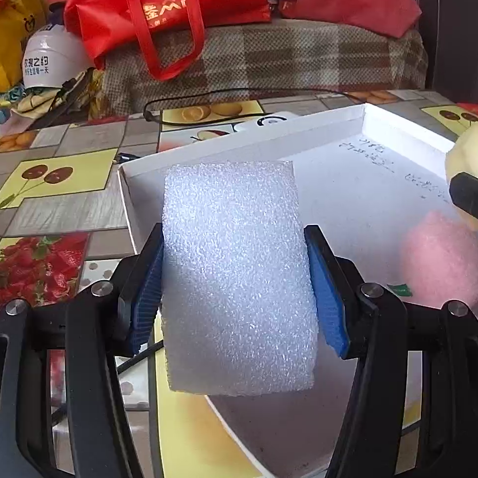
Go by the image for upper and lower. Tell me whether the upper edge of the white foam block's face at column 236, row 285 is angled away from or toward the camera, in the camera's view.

Away

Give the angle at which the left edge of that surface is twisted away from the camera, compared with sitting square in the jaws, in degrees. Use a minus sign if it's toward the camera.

1

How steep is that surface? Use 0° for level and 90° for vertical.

26 deg

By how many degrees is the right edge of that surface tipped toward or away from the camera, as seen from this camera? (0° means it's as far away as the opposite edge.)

0 deg

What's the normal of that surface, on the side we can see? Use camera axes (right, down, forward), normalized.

x=0.00, y=-0.34, z=-0.94

